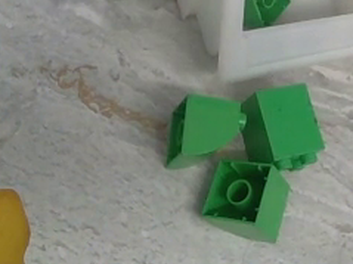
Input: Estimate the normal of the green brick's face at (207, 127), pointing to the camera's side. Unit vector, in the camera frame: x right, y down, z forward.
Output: [0.25, -0.24, -0.94]
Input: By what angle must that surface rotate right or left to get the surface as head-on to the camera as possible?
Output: Turn it left by 18°
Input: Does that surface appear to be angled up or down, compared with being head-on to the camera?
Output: Up
